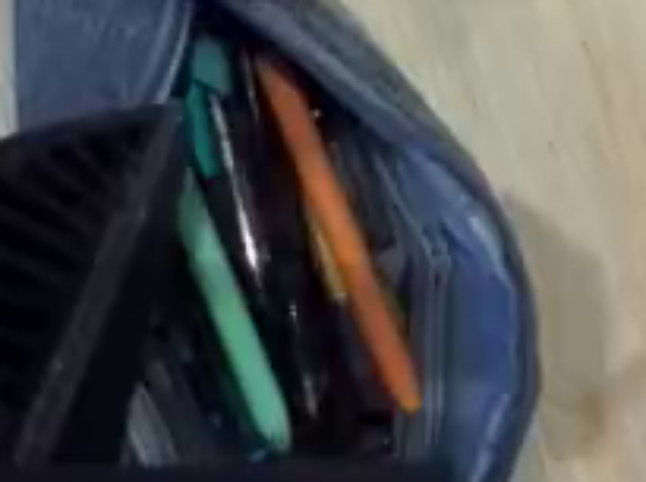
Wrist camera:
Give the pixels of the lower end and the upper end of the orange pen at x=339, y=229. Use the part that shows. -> x=413, y=411 and x=267, y=53
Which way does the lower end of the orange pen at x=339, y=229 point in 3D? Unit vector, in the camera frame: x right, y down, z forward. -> x=0.38, y=0.91, z=0.14
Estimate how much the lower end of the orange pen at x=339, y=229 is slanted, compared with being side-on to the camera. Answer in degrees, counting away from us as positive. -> 8
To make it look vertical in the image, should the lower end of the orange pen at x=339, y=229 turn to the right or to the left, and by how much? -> turn it to the left by 22 degrees
